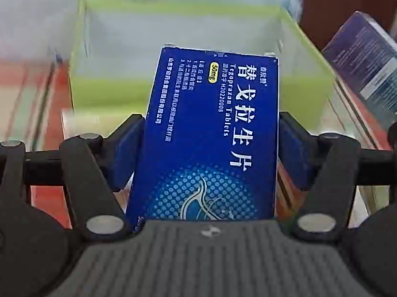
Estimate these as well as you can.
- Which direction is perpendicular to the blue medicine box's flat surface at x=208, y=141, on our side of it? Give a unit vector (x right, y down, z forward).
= [-0.02, -0.36, -0.93]
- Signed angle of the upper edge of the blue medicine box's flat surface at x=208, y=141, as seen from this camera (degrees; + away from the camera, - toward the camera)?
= 22
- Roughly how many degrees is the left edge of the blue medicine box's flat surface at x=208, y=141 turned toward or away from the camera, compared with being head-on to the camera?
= 0 degrees
